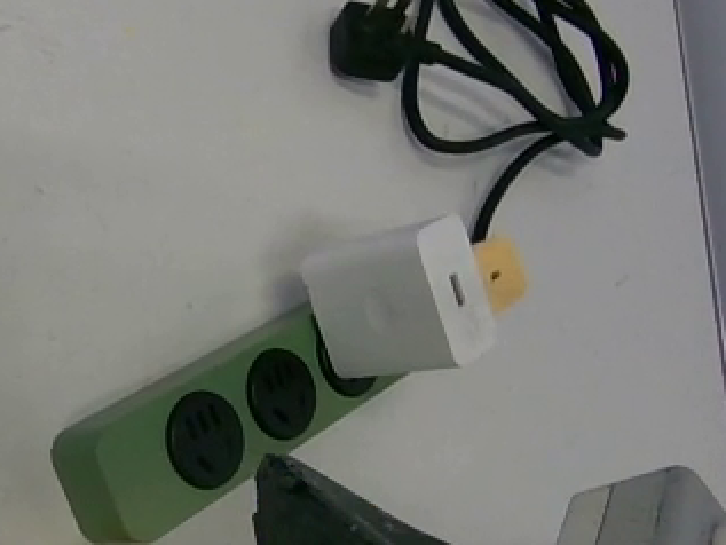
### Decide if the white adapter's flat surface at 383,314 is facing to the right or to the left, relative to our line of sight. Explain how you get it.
Normal (right, down, forward): (-0.56, 0.31, -0.77)
Result: To the left

